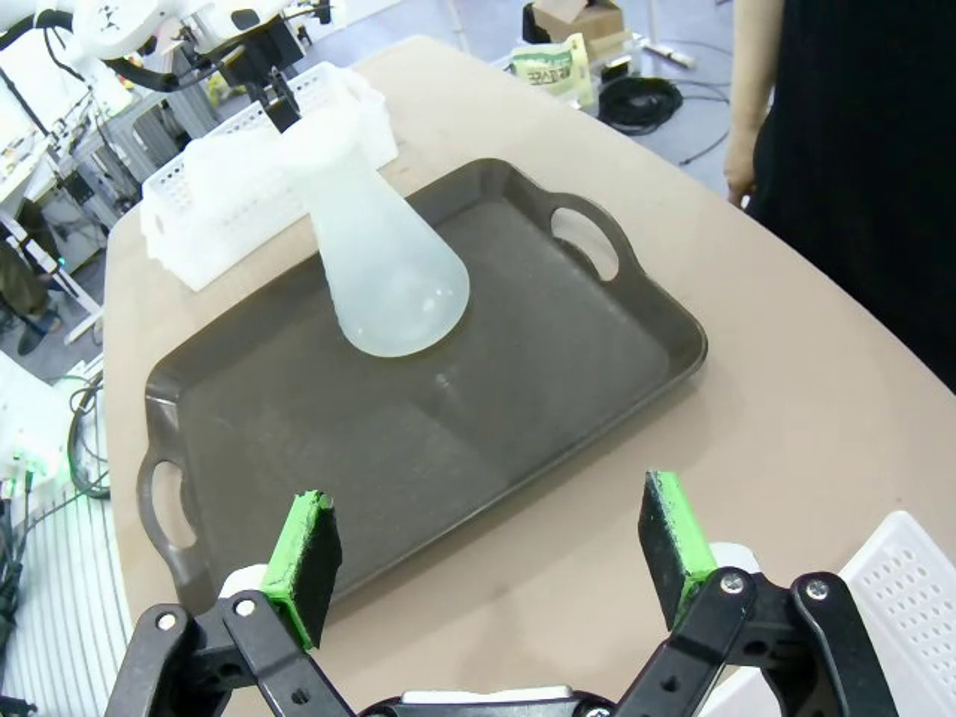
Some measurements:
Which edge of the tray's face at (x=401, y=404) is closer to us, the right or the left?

Right

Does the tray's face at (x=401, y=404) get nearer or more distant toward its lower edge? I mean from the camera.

Nearer

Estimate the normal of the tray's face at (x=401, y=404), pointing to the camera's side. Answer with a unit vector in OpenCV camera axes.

[-0.25, -0.54, -0.81]

